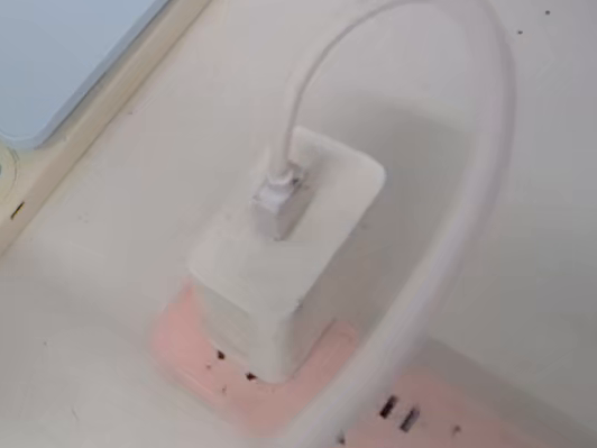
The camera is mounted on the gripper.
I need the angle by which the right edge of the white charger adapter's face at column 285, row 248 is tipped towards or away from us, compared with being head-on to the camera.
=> Away by 2 degrees
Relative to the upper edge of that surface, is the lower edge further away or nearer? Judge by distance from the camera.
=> Nearer
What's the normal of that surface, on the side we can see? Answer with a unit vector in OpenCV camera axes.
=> [0.04, -0.42, -0.91]
